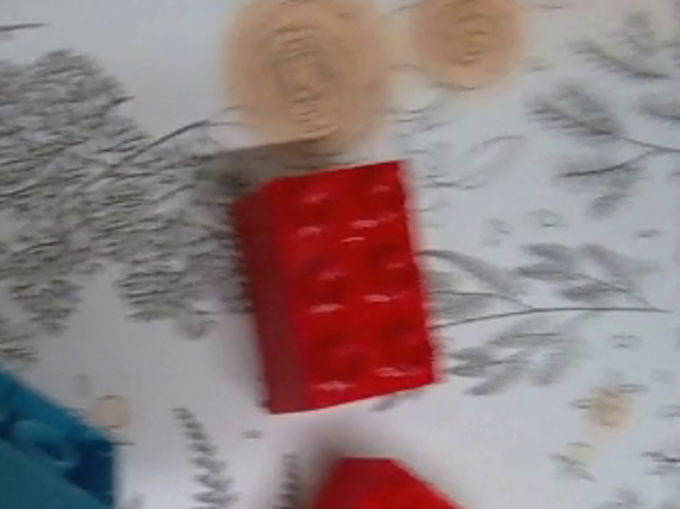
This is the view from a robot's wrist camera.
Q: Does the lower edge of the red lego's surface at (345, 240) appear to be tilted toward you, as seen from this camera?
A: yes
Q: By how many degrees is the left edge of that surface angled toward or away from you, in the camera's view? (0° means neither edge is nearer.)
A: toward me by 28°
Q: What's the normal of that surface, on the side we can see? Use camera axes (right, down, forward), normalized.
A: (0.46, -0.19, -0.87)
